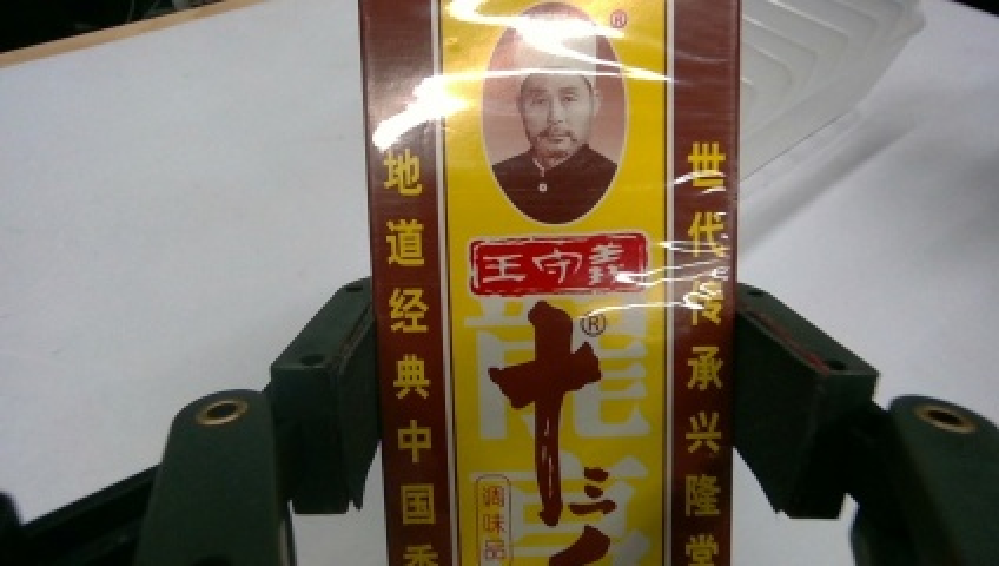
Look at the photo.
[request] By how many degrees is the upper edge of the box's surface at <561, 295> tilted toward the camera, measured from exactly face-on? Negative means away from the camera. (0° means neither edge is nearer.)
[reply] 6
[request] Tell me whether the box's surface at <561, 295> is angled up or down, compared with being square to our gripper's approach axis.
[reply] up
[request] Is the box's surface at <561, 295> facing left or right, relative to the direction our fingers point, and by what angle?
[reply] 1° right
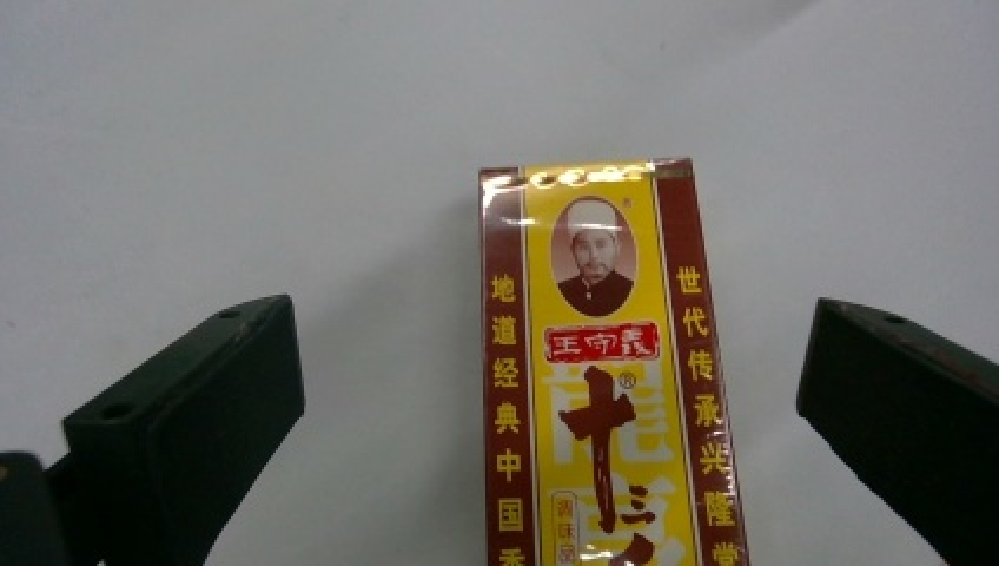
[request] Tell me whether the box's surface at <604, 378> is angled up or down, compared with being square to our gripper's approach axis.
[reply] up
